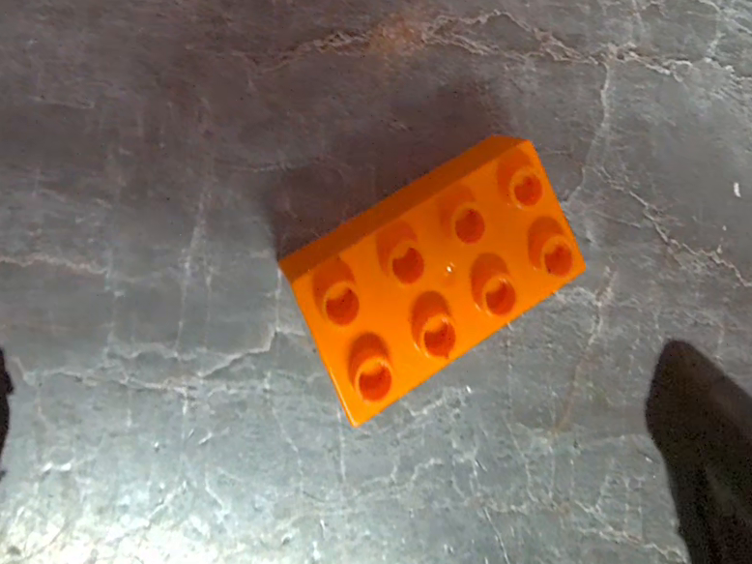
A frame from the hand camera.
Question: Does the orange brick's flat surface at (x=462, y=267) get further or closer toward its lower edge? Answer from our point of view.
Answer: Further.

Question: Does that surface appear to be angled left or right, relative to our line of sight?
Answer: Right.

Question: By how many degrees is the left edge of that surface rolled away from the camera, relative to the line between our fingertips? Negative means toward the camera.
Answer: -11

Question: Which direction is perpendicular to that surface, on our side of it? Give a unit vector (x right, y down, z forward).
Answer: x=0.27, y=0.19, z=-0.94

